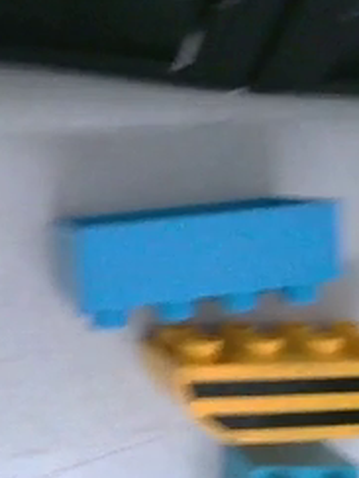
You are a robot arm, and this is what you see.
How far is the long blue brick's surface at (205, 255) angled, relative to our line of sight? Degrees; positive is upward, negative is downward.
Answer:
-7
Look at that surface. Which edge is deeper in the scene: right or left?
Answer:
Right
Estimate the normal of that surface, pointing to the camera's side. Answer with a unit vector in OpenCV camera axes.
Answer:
x=0.33, y=0.09, z=-0.94
